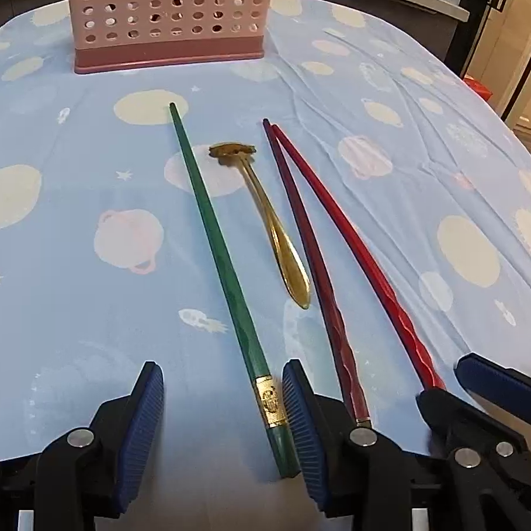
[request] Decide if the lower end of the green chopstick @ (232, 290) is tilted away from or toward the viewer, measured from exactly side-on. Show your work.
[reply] Ends: lower (292, 477); upper (171, 102)
Axis, upper to lower (right, down, forward): [0.32, 0.80, -0.51]
Result: Toward.
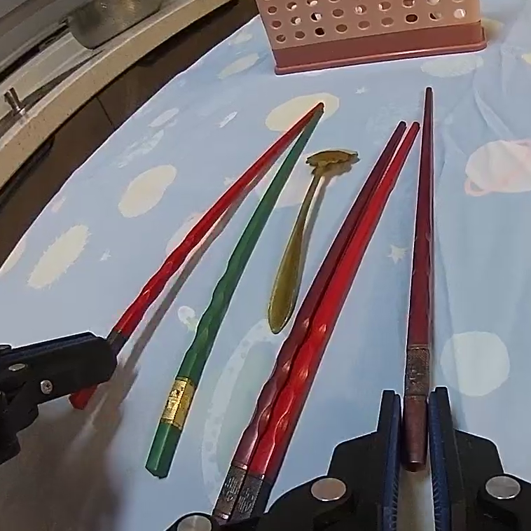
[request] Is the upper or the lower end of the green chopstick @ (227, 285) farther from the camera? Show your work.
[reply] Ends: upper (323, 104); lower (155, 476)
Axis, lower to upper (right, down, forward): [0.32, -0.75, 0.58]
Result: Upper.
